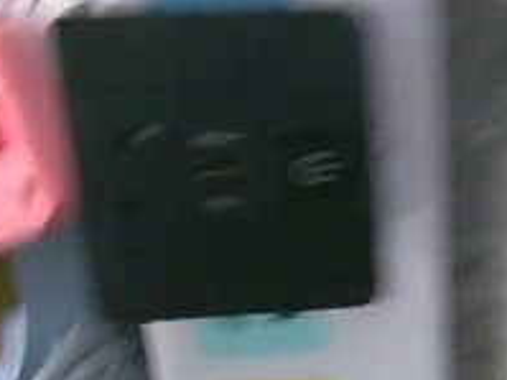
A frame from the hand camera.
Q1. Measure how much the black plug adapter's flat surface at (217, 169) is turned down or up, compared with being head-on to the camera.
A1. 8 degrees down

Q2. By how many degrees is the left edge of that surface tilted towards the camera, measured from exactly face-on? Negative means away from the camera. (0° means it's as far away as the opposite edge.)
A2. 1

